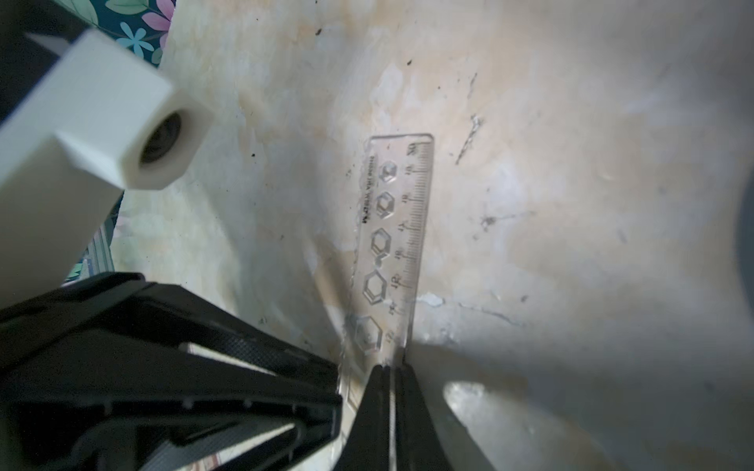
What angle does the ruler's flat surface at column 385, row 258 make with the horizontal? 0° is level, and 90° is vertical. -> 0 deg.
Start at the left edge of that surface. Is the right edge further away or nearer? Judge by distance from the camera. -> Nearer.
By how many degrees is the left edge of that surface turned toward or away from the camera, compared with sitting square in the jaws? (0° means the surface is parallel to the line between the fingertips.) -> Away by 32 deg.
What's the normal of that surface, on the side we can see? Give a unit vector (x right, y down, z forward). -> [-0.57, -0.03, -0.82]
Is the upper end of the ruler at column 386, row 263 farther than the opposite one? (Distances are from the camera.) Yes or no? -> No.
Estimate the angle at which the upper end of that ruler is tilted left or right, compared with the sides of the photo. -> Right by 9 deg.
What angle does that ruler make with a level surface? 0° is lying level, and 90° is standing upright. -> 0 deg.
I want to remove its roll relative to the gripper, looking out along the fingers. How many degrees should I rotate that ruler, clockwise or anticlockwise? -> Turn it anticlockwise by 10 deg.
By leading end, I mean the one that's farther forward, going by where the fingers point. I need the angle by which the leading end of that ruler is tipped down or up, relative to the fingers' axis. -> Up by 66 deg.
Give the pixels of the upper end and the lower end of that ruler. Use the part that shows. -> column 406, row 130 and column 364, row 412
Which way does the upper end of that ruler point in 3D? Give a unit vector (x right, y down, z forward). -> [0.16, -0.98, -0.07]
